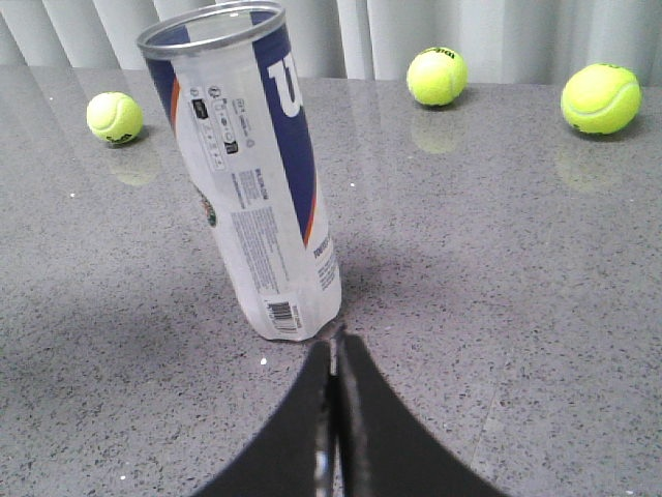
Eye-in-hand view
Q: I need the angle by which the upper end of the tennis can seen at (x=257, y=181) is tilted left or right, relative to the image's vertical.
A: Left by 18°.
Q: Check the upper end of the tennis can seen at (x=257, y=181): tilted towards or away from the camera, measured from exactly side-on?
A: Towards.
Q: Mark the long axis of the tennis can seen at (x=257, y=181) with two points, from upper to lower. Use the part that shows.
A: (x=202, y=7) and (x=306, y=338)
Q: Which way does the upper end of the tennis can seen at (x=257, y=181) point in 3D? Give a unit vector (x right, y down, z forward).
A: x=-0.17, y=-0.74, z=-0.65
